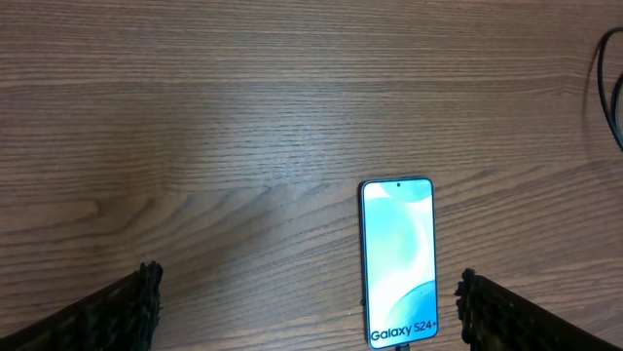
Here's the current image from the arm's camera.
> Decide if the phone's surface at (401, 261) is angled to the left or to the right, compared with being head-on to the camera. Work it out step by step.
Normal (right, down, forward): (0.24, 0.01, -0.97)
Result: To the right
